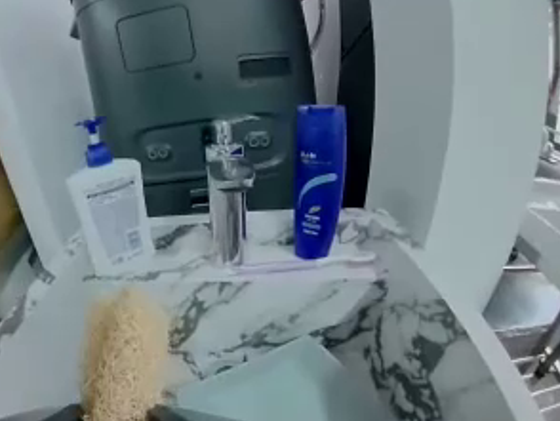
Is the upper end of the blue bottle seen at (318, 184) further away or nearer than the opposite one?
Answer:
Nearer.
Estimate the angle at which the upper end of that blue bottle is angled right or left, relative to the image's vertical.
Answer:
Right by 5°.
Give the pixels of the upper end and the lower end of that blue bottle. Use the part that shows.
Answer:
(322, 105) and (308, 260)
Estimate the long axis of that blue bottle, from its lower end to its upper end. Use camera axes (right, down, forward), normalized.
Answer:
(0.06, -0.93, -0.37)
